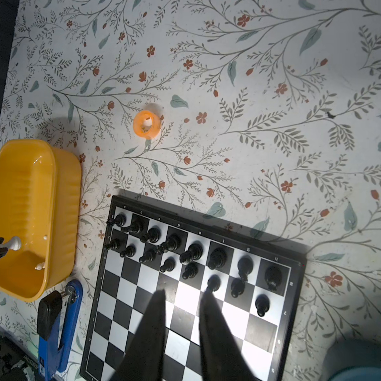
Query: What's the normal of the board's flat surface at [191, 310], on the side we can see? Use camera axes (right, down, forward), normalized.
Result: (-0.38, 0.00, -0.92)
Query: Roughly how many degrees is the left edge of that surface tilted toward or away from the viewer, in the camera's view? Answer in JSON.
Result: {"direction": "away", "degrees": 25}
